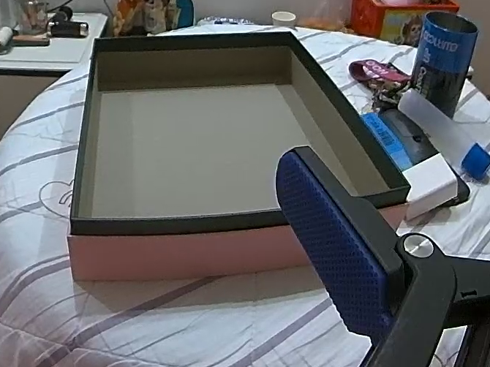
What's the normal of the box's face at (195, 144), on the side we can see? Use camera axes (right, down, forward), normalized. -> x=0.11, y=-0.74, z=-0.66
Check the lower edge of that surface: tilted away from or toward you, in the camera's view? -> Toward
